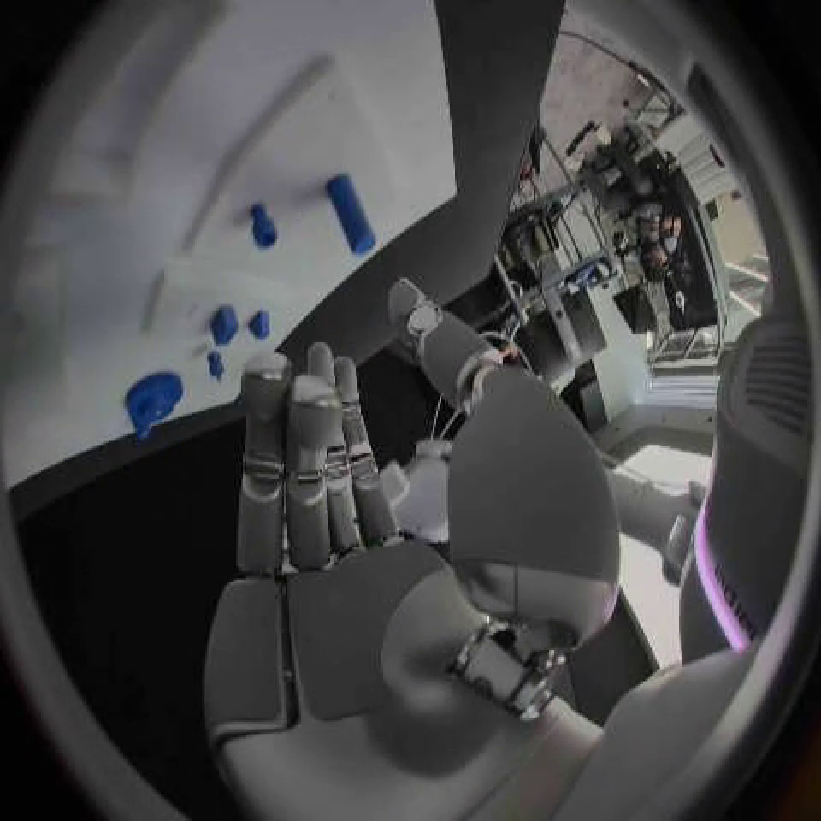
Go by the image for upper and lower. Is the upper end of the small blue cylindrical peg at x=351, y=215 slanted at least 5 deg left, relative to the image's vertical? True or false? true
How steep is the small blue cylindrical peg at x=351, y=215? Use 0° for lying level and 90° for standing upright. 86 deg
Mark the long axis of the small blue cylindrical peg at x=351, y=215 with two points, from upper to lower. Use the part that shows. x=335, y=177 and x=366, y=252
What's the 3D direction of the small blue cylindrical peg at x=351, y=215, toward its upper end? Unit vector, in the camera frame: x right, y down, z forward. (-0.43, -0.90, -0.07)
